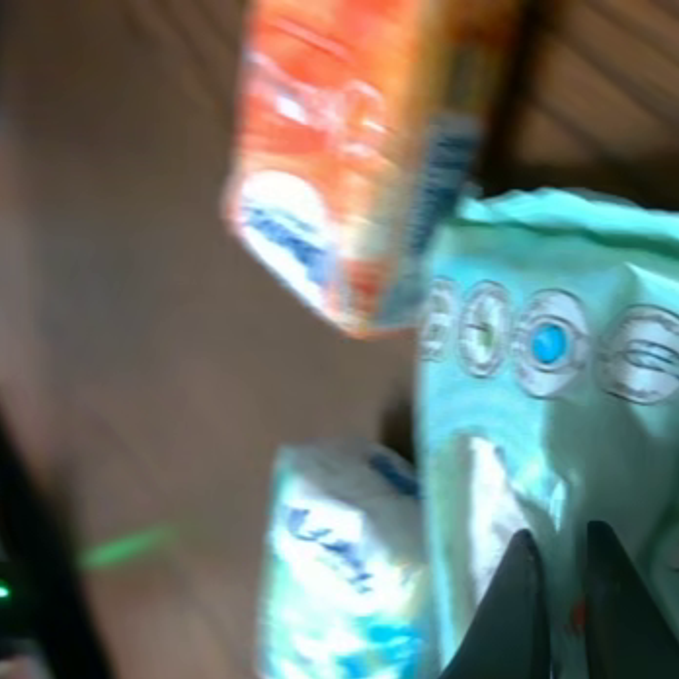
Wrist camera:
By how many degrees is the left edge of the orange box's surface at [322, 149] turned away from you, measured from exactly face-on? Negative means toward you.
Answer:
54
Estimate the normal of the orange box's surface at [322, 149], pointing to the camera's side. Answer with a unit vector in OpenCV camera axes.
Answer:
[-0.79, 0.18, -0.58]
